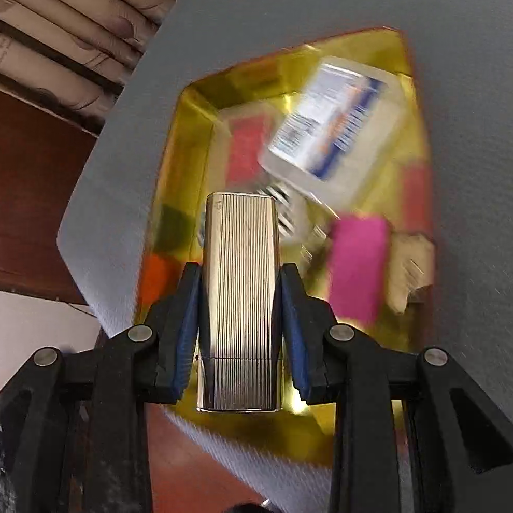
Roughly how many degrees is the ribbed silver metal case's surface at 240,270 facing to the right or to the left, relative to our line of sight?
to the right by 4 degrees

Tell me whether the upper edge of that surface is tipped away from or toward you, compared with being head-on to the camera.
away from me

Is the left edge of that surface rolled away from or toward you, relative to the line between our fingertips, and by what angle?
toward me by 4 degrees

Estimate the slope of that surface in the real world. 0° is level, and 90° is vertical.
40 degrees

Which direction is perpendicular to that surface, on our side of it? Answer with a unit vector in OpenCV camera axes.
[0.12, -0.30, -0.95]

